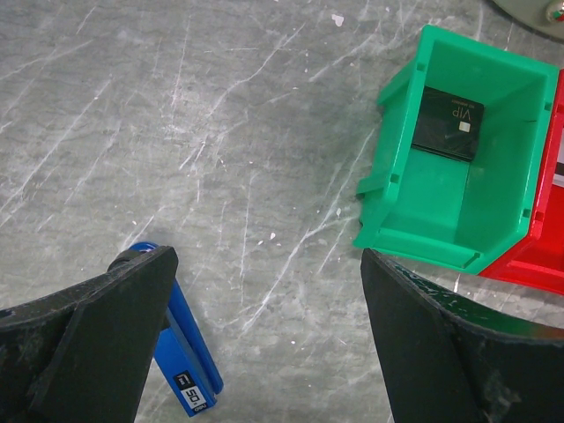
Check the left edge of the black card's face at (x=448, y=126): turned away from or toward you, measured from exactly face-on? toward
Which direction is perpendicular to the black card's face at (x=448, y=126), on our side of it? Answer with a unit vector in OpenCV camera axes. (0.08, 0.02, -1.00)
